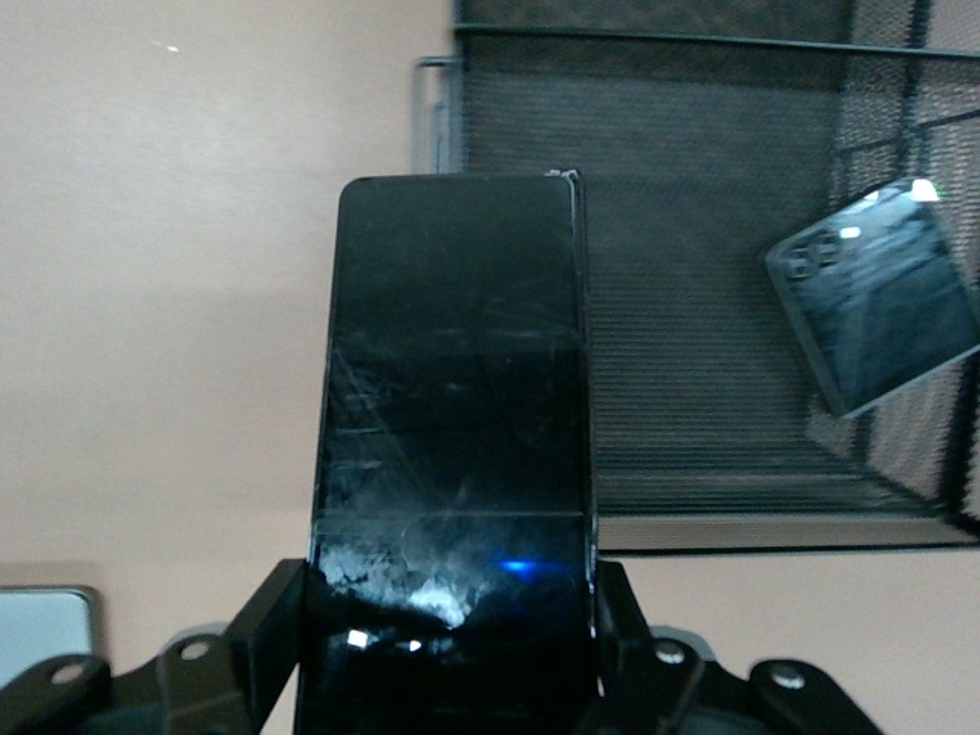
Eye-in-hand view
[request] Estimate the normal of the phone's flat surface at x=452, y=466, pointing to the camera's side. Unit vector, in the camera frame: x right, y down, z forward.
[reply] (-0.06, -0.29, -0.96)
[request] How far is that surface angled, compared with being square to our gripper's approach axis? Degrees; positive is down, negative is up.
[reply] -23
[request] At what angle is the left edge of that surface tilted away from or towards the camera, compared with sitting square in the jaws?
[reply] 3° away from the camera.
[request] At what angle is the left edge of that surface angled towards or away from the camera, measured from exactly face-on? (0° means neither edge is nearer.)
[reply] 7° away from the camera.
